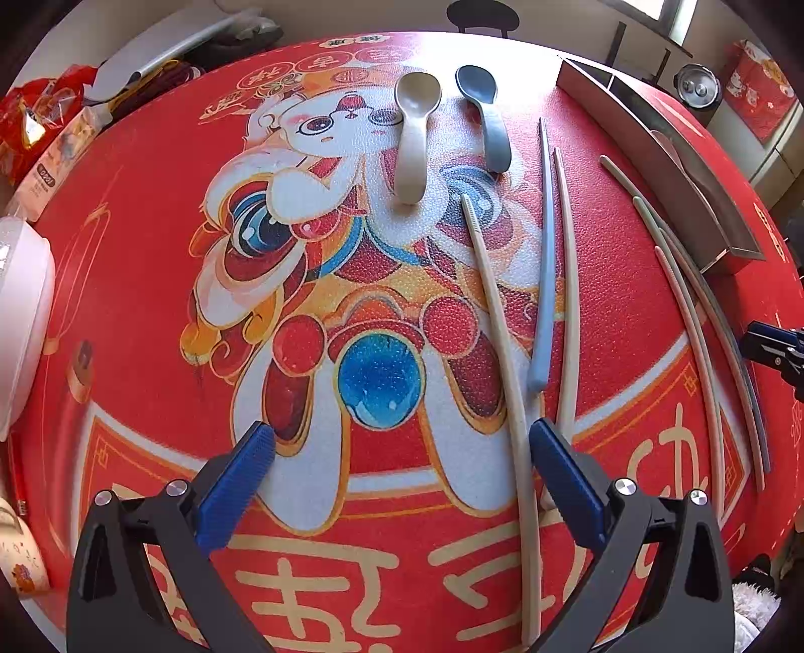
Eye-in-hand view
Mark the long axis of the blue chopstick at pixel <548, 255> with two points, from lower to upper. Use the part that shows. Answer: <535, 393> and <541, 118>
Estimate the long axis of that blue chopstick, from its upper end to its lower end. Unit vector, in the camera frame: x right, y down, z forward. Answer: [-0.28, 0.89, -0.37]
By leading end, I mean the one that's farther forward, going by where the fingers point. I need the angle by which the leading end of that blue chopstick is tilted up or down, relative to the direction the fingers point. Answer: 54° up
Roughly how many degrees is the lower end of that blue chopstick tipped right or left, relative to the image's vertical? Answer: 1° left
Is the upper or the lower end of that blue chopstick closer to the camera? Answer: The lower end
